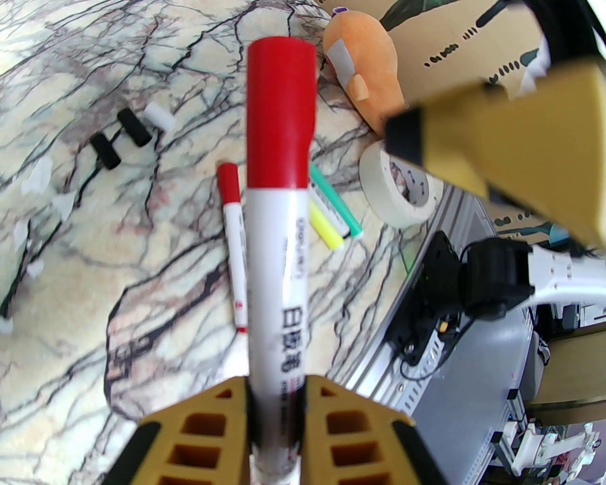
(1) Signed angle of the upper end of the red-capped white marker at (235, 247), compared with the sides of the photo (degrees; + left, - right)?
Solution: 4
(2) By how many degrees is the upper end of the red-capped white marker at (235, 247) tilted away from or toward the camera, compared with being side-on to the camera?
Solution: away from the camera by 7°
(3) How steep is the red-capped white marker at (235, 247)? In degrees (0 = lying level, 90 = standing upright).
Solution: 4°
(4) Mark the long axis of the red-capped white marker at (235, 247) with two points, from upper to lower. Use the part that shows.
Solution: (230, 161) and (242, 332)
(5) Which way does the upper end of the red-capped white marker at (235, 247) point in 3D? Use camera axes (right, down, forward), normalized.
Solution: (-0.10, -0.99, 0.11)
